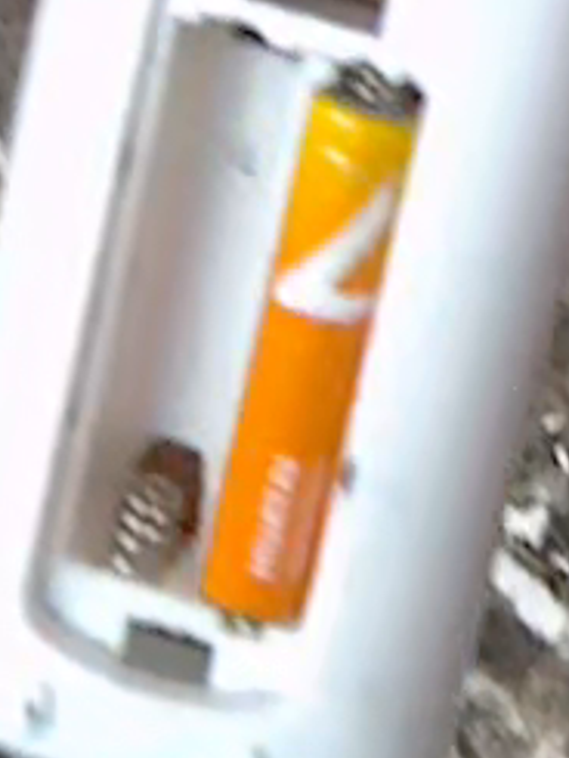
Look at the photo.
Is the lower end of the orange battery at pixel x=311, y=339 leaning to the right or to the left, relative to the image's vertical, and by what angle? left by 13°
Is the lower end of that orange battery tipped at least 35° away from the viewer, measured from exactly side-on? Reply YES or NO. NO
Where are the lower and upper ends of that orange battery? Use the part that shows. x=246, y=621 and x=373, y=68
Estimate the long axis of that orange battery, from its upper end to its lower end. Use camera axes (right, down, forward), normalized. (-0.21, 0.91, 0.35)
